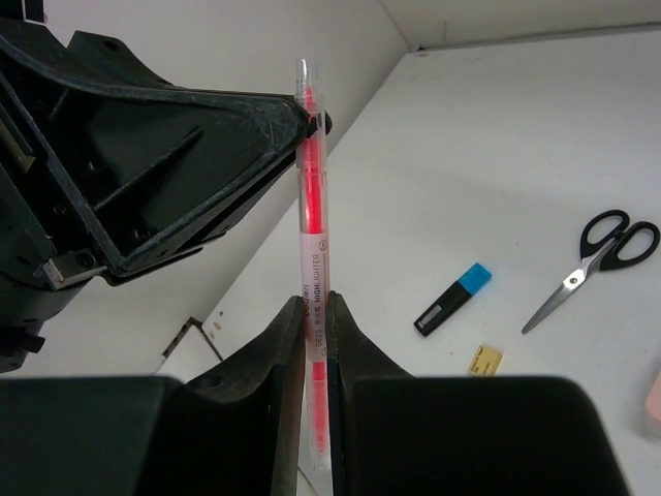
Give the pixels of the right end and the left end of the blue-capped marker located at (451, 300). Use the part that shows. (485, 268) and (418, 331)
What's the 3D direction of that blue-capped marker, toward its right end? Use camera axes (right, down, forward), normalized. [0.69, -0.71, -0.13]
